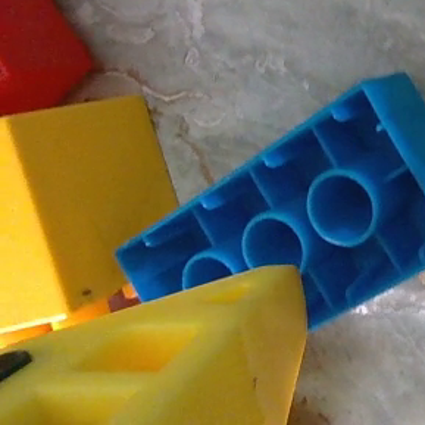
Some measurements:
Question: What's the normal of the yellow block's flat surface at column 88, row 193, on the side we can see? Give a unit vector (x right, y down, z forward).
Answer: [0.71, -0.18, -0.68]

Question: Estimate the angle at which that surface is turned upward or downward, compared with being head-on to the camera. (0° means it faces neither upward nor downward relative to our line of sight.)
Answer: upward by 13 degrees

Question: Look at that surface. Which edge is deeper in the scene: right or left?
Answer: the right edge

